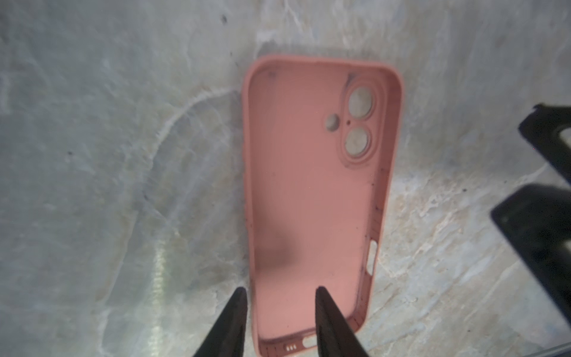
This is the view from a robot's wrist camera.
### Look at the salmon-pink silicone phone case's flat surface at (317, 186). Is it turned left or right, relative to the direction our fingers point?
Right.

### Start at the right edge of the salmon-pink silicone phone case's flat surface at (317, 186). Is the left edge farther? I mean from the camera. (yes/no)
No.

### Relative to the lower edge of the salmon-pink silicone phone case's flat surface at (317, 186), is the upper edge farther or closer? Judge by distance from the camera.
Closer.

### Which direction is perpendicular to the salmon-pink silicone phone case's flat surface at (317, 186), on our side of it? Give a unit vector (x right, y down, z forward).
x=0.30, y=0.25, z=-0.92

